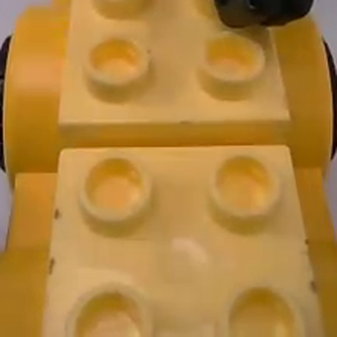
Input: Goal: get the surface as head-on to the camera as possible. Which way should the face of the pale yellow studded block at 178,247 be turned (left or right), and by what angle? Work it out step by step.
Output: Normal (right, down, forward): [0.00, -0.47, -0.88]
Result: Turn it left by 1°
